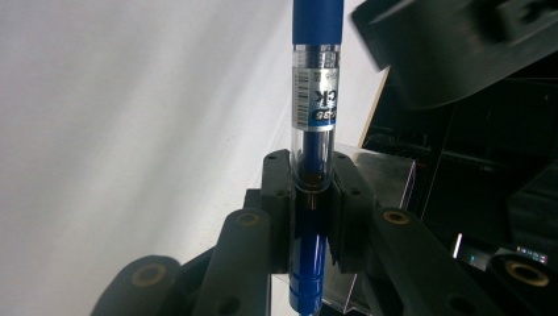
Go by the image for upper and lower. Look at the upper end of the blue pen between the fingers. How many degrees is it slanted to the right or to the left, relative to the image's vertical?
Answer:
Right by 3 degrees.
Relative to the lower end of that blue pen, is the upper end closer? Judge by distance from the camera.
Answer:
Yes.
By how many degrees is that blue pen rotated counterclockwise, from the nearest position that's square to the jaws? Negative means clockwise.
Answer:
0
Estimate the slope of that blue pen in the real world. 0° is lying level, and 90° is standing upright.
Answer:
5 degrees.
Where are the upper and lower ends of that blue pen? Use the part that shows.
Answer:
(318, 0) and (303, 314)
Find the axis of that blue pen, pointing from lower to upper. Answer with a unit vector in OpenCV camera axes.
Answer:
[0.01, -0.96, -0.27]
